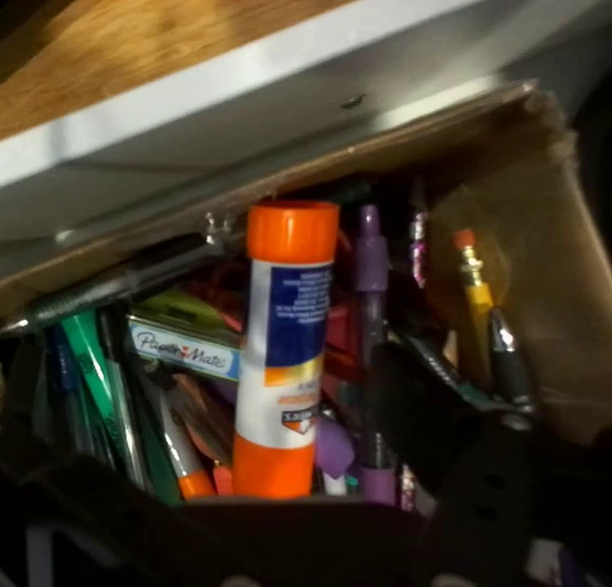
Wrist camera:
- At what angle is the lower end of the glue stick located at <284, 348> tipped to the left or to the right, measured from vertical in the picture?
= 8° left.
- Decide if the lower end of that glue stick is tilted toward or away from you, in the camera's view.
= Away.
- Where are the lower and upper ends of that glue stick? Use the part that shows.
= <263, 499> and <306, 201>
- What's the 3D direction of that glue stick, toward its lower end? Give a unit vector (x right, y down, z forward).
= [-0.14, 0.97, 0.20]
